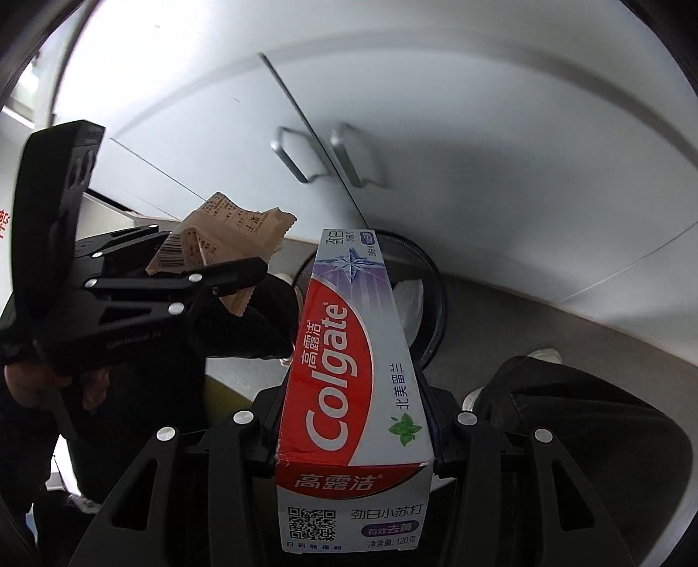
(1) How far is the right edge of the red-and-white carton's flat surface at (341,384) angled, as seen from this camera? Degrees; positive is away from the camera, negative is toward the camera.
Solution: 6
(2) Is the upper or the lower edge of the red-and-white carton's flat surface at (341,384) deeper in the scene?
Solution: upper
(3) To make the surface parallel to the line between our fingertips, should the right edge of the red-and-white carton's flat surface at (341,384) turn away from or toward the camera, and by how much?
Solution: turn it toward the camera by 6 deg
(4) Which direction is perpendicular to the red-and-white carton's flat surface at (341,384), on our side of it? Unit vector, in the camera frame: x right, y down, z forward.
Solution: [0.10, -0.86, -0.51]
